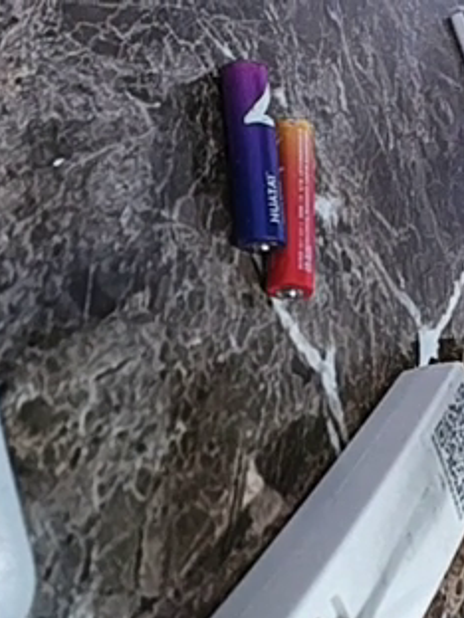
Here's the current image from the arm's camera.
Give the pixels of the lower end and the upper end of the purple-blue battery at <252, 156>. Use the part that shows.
<260, 250> and <242, 61>
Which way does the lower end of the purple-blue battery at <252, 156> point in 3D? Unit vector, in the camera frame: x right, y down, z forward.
[0.05, 0.98, -0.19]
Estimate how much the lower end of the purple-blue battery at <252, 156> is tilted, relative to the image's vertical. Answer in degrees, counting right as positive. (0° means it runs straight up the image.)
6
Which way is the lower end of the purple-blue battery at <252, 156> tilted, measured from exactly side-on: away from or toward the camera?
toward the camera
